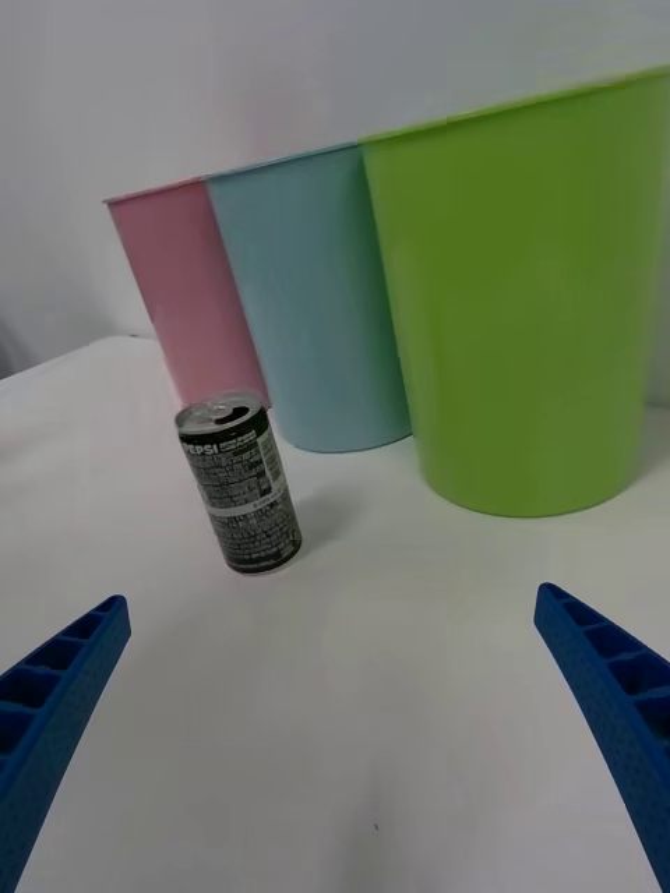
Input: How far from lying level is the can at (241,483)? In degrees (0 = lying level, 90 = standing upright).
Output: 87°
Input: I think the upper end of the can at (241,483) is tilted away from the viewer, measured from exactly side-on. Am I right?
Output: no
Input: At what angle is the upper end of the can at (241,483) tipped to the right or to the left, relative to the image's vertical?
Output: 15° to the left
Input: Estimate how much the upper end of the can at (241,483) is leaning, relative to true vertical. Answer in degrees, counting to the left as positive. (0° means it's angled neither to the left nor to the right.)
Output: -3
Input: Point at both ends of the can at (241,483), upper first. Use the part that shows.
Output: (217,395) and (265,572)
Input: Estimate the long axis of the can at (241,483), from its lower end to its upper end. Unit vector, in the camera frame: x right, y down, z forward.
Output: x=-0.15, y=-0.89, z=-0.44
